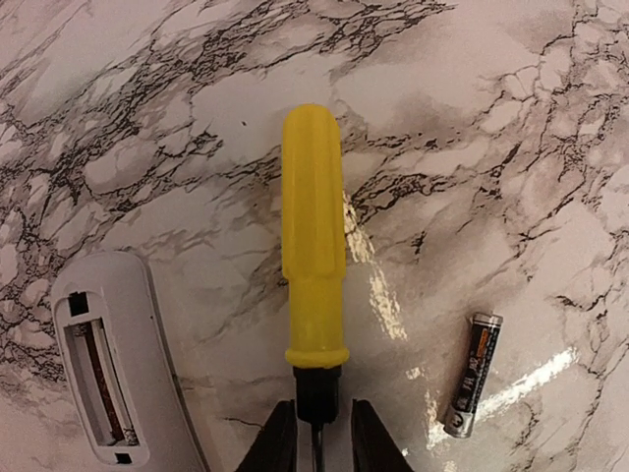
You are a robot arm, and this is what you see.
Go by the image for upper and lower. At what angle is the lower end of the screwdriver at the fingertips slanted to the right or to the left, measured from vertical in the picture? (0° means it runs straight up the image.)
2° right
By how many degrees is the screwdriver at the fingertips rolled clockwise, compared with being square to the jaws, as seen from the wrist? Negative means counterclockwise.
-1
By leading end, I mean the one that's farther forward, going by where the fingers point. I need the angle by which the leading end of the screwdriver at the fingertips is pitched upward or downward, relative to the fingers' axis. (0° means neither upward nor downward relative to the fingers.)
60° up
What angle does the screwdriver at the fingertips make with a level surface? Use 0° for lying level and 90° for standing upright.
1°
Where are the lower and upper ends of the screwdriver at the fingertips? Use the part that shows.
(320,471) and (310,104)
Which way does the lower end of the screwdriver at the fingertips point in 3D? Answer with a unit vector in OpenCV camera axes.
[0.03, 0.99, -0.13]
